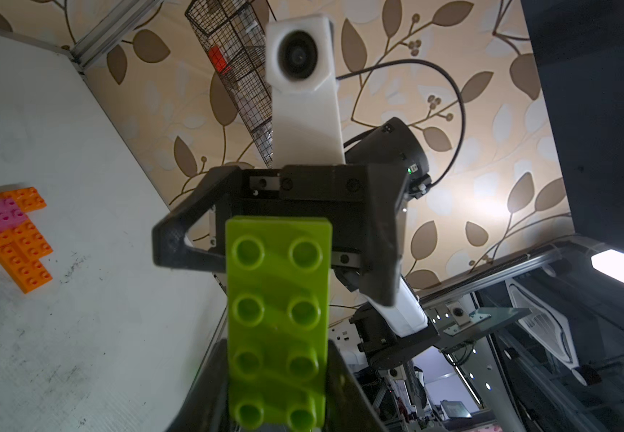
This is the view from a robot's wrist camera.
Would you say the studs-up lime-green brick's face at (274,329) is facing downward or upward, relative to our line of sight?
downward
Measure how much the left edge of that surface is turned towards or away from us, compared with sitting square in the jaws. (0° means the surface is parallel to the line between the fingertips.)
away from us by 2°
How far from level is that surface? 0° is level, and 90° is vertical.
80°
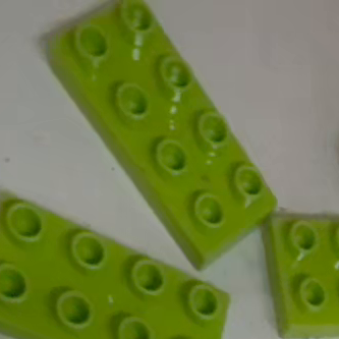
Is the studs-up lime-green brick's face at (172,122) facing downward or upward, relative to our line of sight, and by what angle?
upward by 32°
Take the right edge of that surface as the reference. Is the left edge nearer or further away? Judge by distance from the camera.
nearer
